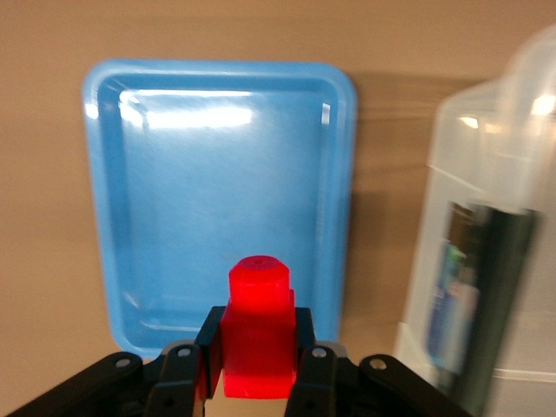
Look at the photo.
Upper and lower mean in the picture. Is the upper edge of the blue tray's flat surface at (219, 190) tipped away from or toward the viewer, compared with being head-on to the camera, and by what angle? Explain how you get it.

Normal (right, down, forward): [-0.04, 0.26, -0.97]
Result: 12° toward.

